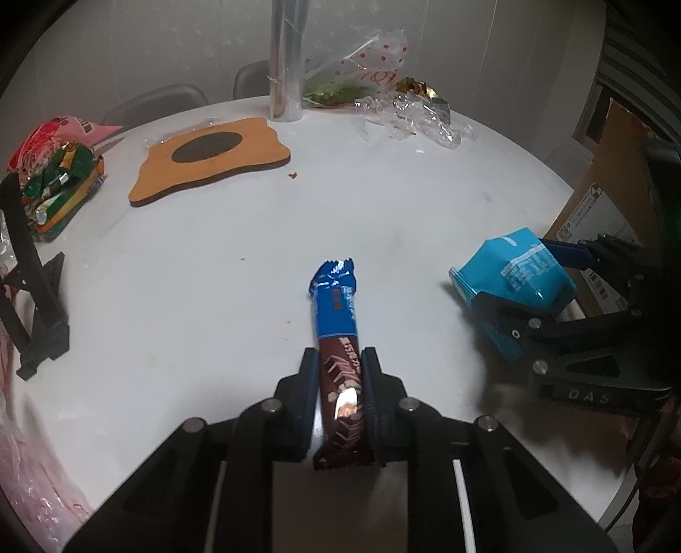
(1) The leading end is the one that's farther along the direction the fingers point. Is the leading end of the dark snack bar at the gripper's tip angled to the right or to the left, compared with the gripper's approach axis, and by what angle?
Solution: Left by 3 degrees.
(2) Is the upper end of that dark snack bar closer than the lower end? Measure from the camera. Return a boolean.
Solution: False
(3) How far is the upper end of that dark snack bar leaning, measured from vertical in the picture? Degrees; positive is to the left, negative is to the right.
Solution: 3
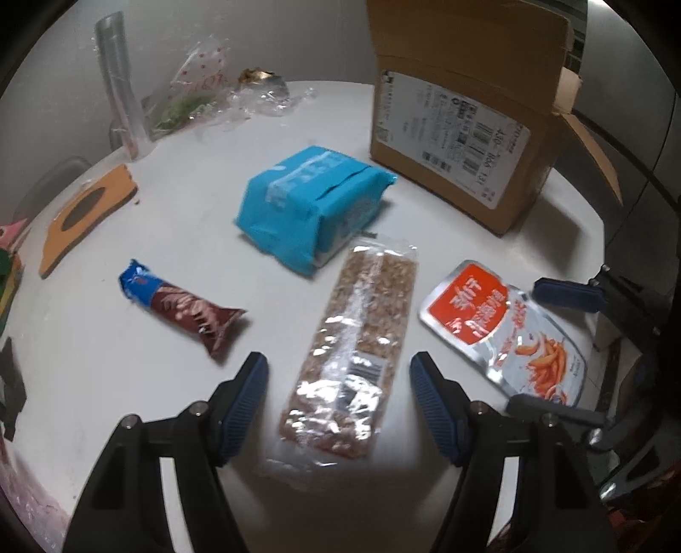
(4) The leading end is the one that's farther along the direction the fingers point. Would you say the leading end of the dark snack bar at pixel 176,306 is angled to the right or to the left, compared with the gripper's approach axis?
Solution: Left.
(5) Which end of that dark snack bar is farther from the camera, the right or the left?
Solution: Left.
